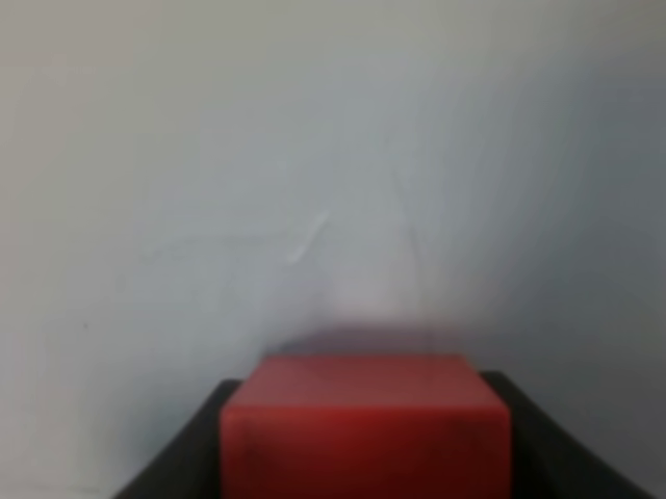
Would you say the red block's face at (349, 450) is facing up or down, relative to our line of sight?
Down
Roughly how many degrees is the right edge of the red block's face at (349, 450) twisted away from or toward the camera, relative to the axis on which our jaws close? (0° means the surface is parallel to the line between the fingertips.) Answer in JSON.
{"direction": "toward", "degrees": 3}
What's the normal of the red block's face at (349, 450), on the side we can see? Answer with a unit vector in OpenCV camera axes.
[-0.02, 0.08, -1.00]
